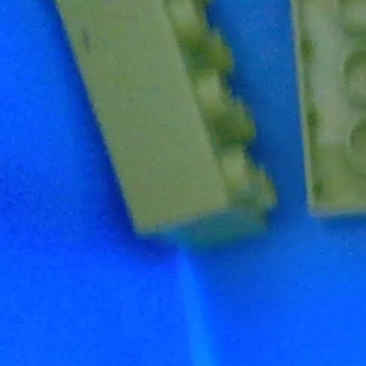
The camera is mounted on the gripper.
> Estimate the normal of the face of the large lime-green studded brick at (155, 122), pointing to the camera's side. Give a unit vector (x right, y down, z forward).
(-0.38, -0.15, -0.91)
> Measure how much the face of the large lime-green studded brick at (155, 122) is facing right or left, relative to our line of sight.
left by 24 deg
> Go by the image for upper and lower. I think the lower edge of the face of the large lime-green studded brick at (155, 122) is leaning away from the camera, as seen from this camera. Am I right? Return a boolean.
false
